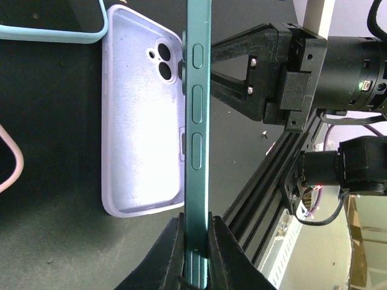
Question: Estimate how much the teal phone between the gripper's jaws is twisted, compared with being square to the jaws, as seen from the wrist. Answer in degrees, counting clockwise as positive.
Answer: 0

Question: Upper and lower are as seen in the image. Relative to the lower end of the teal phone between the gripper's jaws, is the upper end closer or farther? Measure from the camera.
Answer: closer

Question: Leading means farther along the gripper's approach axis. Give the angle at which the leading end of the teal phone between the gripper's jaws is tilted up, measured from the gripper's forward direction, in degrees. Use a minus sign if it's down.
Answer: 71

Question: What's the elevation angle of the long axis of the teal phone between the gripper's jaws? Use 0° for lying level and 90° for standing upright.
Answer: 10 deg

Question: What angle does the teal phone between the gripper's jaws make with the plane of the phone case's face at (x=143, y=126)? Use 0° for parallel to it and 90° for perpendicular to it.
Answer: 9 deg

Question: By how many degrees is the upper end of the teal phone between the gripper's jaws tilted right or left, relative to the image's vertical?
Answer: 1 deg right

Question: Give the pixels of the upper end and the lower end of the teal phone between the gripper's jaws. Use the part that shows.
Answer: (x=198, y=0) and (x=195, y=287)

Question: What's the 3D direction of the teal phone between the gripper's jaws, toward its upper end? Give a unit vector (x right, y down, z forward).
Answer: x=0.01, y=-0.99, z=-0.11

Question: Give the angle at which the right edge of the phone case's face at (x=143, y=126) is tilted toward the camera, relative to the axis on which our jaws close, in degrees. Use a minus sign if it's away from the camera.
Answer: -50

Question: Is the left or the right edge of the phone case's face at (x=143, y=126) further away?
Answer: right

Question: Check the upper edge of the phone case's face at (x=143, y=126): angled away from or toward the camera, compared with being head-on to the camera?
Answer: away

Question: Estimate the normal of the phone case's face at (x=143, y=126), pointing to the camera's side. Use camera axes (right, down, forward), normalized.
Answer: x=0.75, y=-0.09, z=-0.65

